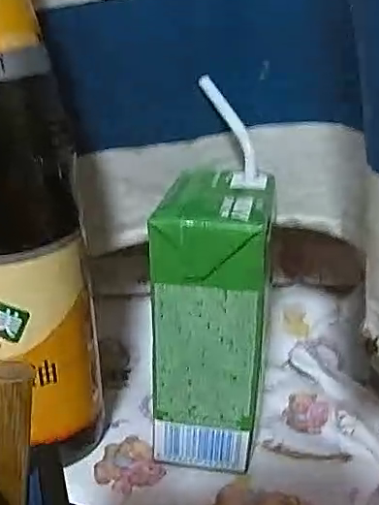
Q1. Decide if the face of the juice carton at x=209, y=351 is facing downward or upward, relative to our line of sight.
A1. Downward

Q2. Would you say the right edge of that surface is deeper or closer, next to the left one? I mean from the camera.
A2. Closer

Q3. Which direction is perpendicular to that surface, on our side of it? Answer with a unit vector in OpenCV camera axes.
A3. x=-0.17, y=0.38, z=-0.91

